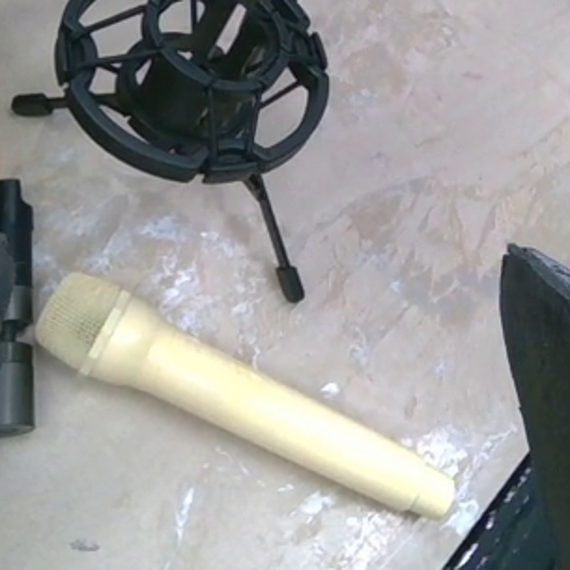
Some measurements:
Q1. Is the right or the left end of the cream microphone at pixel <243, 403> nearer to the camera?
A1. left

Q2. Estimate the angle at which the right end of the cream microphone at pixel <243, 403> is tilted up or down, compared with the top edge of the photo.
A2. down by 27°

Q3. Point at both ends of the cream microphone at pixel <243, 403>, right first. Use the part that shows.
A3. <451, 507> and <44, 303>

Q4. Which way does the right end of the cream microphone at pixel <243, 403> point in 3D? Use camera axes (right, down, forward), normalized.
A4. (0.85, 0.45, 0.25)

